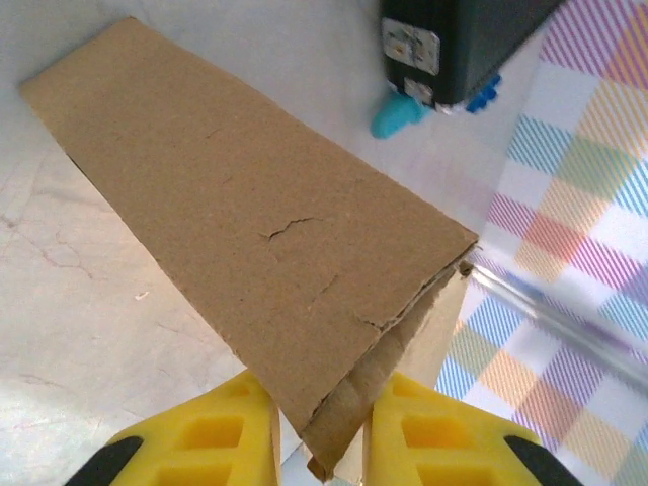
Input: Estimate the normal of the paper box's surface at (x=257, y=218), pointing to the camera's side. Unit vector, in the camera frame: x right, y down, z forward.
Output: (-0.16, -0.50, -0.85)
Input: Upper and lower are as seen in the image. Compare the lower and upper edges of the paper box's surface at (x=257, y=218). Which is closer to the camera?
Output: lower
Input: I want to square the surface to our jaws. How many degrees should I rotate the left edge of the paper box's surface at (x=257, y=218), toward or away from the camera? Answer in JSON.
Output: {"turn": "toward", "degrees": 10}
